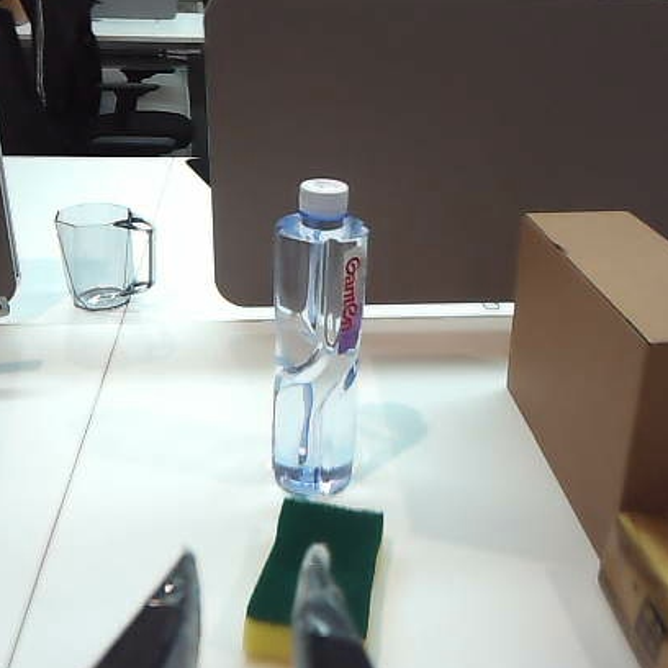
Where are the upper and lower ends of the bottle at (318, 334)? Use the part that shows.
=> (325, 179) and (311, 494)
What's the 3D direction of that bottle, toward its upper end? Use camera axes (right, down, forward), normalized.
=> x=0.05, y=-0.89, z=-0.44
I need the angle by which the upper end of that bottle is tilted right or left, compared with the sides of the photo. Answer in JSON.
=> {"direction": "right", "degrees": 3}
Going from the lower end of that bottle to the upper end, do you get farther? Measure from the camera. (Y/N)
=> N
